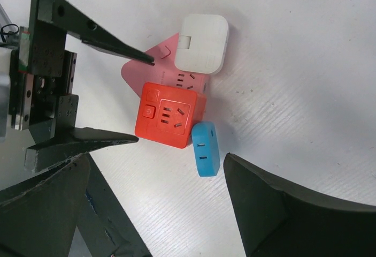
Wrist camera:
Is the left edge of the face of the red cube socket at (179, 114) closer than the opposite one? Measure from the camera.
no
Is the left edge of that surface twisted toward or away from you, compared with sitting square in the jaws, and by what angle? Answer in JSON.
{"direction": "away", "degrees": 20}
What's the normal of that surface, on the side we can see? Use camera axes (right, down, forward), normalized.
[-0.23, 0.04, -0.97]
